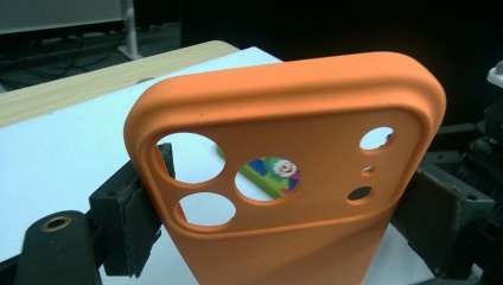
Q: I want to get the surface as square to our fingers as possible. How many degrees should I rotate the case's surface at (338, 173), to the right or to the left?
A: Turn it 3 degrees to the left
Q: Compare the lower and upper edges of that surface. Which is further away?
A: The lower edge
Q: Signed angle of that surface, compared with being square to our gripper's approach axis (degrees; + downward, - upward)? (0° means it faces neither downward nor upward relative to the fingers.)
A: 20
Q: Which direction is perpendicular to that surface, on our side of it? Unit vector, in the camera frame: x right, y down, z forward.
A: (0.05, 0.61, -0.79)
